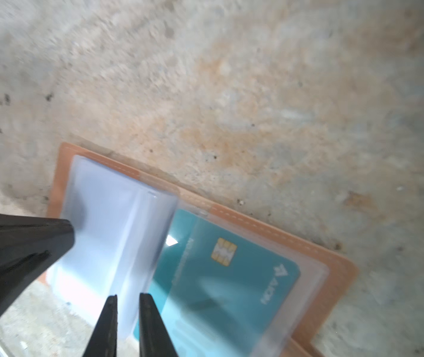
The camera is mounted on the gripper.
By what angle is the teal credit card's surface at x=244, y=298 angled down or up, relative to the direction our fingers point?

24° up

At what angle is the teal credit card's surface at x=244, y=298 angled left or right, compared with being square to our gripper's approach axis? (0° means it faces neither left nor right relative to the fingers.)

29° left

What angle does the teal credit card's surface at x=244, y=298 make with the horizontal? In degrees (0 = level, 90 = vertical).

5°

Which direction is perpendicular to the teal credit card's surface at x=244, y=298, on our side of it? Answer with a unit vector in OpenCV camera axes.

(-0.09, 0.00, -1.00)

